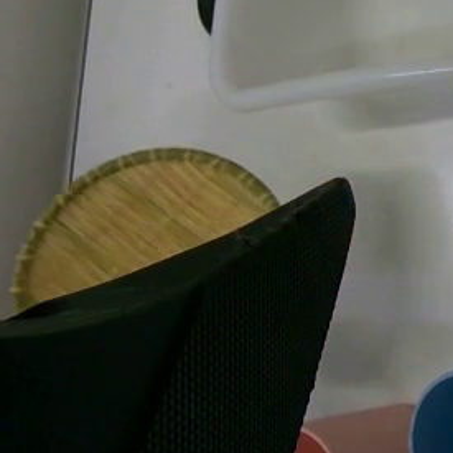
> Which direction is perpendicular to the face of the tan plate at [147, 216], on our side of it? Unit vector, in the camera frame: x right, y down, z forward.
(-0.31, 0.03, -0.95)
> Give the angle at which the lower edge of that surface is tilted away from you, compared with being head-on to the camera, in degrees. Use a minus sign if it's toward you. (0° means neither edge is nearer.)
1
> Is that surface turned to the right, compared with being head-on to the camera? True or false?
False.
